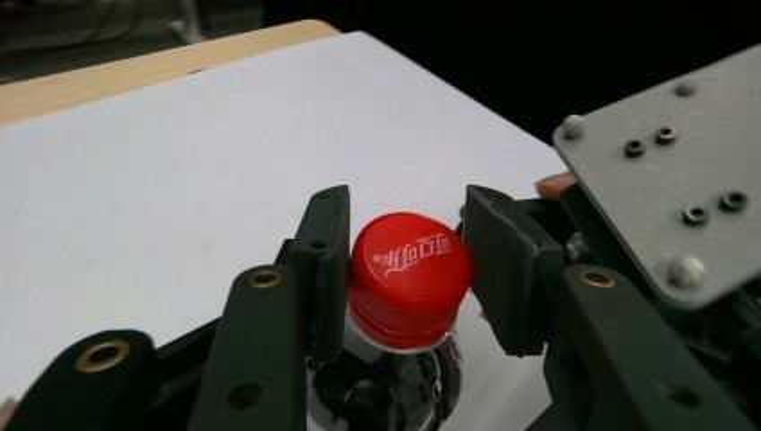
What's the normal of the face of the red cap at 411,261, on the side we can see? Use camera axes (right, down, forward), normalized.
x=0.13, y=-0.68, z=-0.72
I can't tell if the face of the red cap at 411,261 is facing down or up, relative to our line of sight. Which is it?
up
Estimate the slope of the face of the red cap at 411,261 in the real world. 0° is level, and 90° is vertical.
4 degrees
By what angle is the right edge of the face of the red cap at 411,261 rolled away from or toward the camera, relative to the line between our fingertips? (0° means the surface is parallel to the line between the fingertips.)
8 degrees away from the camera
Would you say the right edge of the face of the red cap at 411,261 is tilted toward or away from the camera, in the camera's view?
away from the camera
